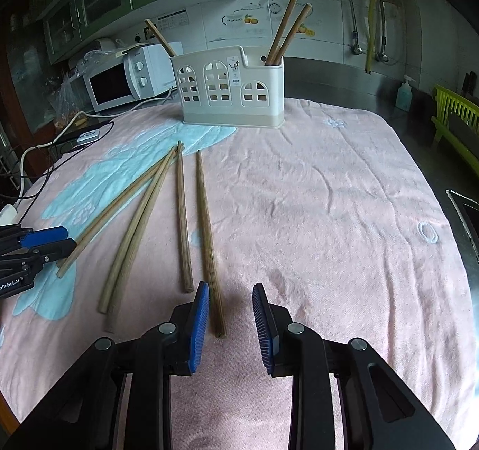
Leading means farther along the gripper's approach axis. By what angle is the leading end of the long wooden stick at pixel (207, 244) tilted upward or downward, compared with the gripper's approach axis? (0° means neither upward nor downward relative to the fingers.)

35 degrees upward

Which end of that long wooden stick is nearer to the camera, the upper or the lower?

the lower end

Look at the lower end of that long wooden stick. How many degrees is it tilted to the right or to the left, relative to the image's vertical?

7 degrees to the right

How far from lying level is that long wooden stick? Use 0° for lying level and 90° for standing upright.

1 degree

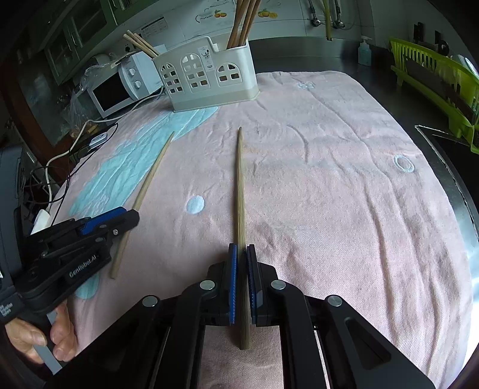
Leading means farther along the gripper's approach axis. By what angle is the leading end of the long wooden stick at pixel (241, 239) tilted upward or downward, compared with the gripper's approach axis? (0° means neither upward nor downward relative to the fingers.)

37 degrees upward

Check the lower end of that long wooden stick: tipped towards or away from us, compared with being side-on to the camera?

towards us

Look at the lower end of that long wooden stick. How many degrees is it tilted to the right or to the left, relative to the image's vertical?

2 degrees to the right

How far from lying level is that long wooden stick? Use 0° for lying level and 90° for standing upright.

0 degrees

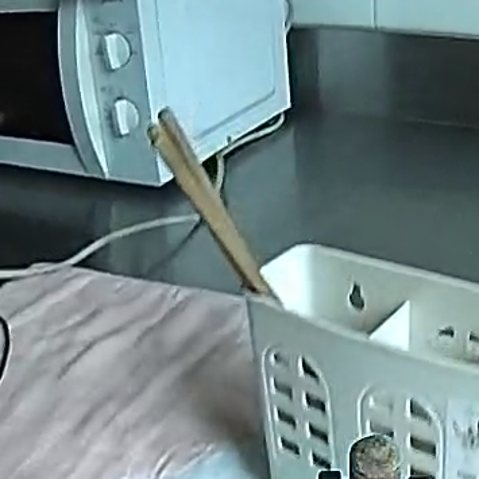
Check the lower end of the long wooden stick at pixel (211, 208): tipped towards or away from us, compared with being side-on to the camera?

away from us

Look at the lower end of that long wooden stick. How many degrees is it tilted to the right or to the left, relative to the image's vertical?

31 degrees to the right

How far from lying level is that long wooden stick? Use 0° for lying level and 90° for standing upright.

68 degrees

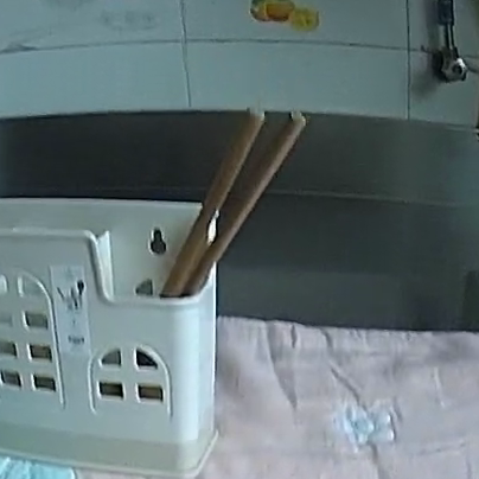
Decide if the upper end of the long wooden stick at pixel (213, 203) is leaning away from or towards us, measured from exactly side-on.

towards us

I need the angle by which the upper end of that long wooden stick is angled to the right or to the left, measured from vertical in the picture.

26 degrees to the right

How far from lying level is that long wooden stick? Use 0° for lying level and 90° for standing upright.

53 degrees

